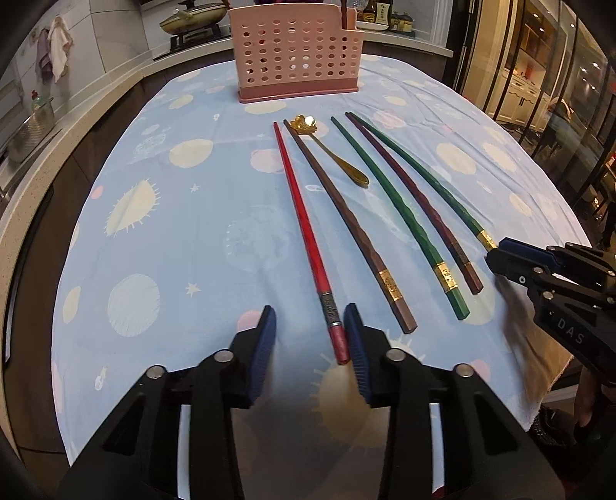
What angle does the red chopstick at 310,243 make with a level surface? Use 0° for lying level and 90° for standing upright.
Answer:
0 deg
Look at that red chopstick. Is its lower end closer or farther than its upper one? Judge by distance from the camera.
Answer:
closer
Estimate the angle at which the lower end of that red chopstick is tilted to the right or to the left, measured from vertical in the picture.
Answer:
to the right by 16 deg
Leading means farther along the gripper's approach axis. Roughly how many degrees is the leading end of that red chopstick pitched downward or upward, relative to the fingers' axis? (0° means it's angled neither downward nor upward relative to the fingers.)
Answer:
upward by 43 deg
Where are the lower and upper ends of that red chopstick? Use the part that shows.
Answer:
345,364 and 274,122
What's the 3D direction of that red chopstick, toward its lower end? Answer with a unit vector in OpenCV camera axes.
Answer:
x=0.23, y=0.83, z=-0.51
